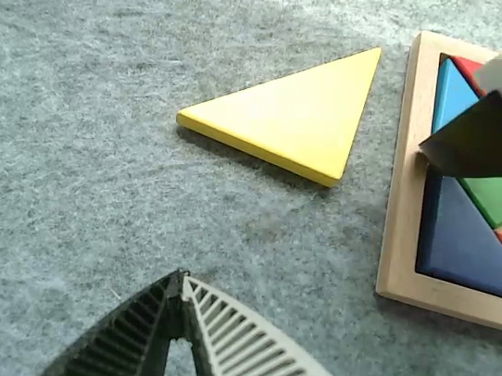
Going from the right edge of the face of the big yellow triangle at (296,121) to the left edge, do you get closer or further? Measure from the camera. Closer.
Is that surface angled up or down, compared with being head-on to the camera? Up.
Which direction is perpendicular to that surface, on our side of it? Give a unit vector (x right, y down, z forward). x=0.22, y=-0.36, z=-0.91
